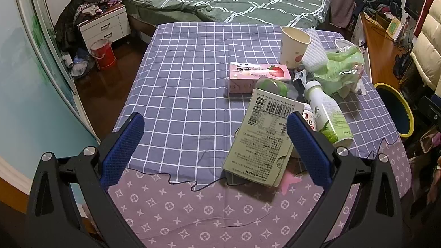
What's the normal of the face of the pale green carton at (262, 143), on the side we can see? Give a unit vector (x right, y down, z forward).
x=-0.22, y=-0.07, z=-0.97

